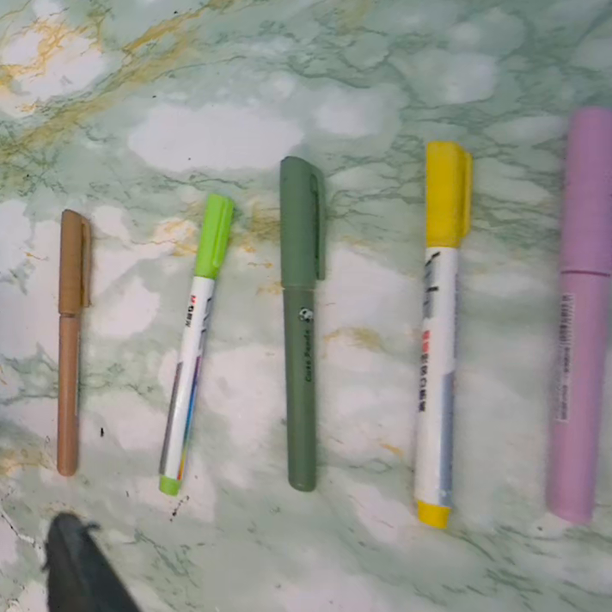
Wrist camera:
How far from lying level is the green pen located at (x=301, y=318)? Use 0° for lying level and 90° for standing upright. 1 degree
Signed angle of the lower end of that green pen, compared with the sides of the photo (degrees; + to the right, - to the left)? 0
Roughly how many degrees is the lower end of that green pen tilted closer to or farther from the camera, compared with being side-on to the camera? closer to the camera by 5 degrees
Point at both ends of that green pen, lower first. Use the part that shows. (x=300, y=490) and (x=301, y=155)
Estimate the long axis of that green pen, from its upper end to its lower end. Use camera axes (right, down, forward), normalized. [-0.03, 0.99, -0.10]
